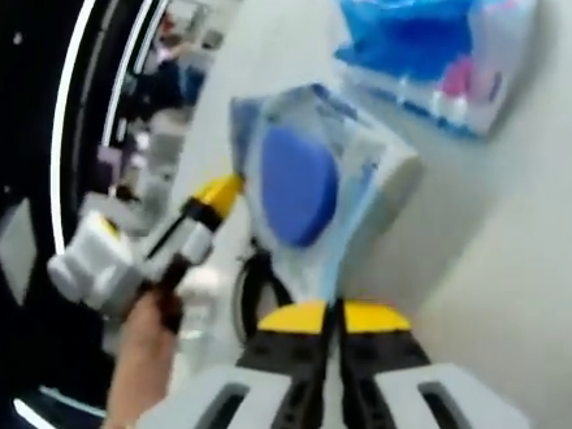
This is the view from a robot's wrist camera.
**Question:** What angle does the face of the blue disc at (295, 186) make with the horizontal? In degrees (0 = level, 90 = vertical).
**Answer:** 4°

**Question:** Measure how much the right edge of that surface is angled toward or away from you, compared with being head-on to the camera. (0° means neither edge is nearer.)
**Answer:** toward by 59°

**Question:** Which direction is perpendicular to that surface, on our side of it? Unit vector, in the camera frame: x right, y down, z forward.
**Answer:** [-0.87, -0.05, -0.49]

